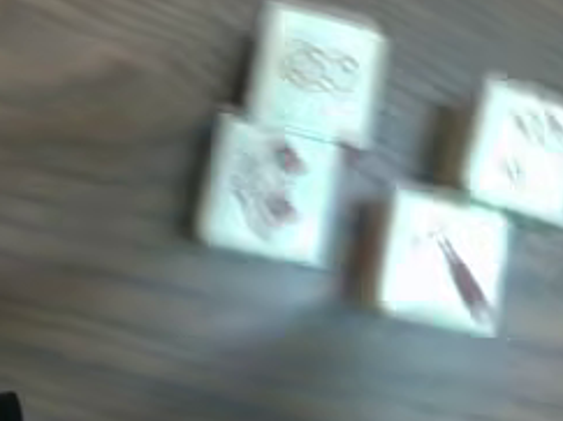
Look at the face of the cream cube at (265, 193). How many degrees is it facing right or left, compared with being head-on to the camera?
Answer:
Right by 5 deg.
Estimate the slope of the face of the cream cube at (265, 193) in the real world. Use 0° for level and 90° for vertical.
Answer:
2 deg.
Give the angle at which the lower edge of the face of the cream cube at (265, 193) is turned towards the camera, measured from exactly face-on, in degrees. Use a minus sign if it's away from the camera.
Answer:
7
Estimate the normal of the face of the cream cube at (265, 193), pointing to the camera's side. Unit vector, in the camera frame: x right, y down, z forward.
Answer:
(0.10, -0.09, -0.99)
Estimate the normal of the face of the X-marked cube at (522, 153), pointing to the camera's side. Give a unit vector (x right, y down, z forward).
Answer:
(0.10, -0.11, -0.99)
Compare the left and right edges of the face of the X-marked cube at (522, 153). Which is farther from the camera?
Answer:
Right.
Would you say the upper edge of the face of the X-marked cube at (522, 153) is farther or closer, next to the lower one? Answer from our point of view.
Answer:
Farther.
